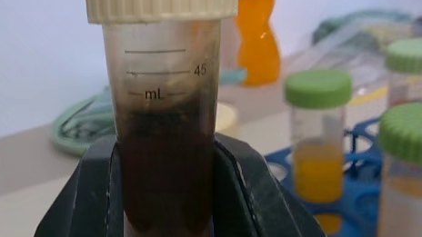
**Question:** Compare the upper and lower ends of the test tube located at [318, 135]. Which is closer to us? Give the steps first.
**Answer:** Ends: lower [319, 203]; upper [317, 69]
Axis, upper to lower (right, down, forward): [0.13, 0.90, 0.42]
Result: Upper

